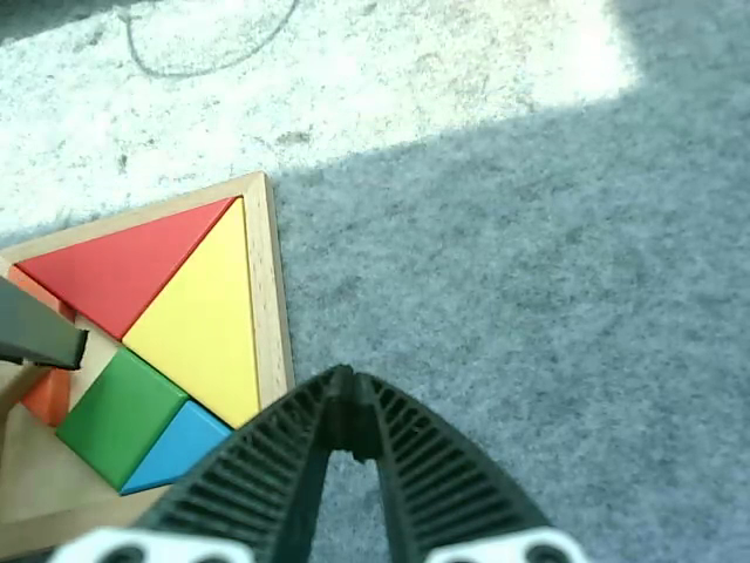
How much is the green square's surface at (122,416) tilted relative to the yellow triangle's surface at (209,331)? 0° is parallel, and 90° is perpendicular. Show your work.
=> Normal (right, down, forward): x=-0.24, y=-0.40, z=-0.89
Other normal: x=-0.22, y=-0.42, z=-0.88
Result: 2°
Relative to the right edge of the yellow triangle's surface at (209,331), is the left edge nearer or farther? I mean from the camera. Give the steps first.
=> Normal (right, down, forward): x=-0.22, y=-0.42, z=-0.88
Result: farther
